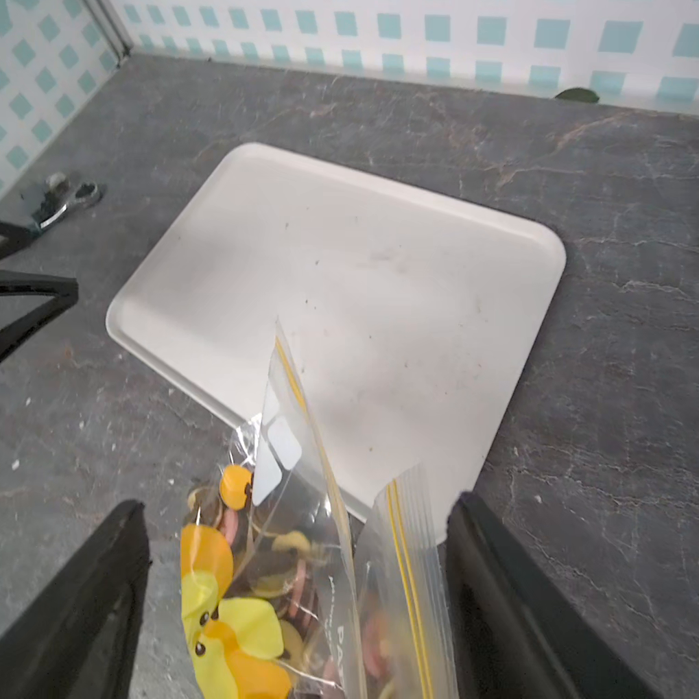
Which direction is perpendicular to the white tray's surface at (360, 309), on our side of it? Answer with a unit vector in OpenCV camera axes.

x=-0.18, y=-0.41, z=-0.89

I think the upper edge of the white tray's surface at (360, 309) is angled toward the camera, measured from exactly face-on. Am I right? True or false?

false

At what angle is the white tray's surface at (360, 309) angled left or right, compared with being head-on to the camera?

11° left

